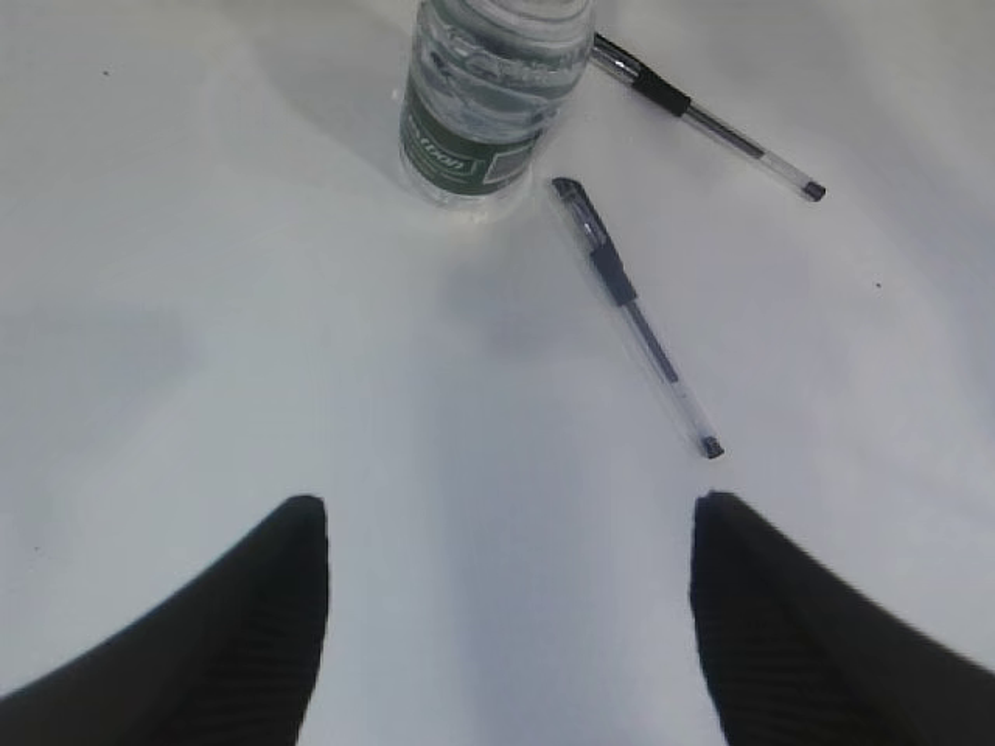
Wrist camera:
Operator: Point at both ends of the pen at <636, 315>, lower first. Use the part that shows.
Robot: <714, 458> and <561, 175>
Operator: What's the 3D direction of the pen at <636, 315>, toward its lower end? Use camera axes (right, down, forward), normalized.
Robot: (0.47, 0.88, 0.01)
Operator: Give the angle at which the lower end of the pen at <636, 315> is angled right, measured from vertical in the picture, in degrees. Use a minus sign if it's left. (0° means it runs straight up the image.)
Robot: 28
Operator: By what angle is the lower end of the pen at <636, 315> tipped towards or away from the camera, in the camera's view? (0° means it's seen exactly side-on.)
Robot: away by 2°
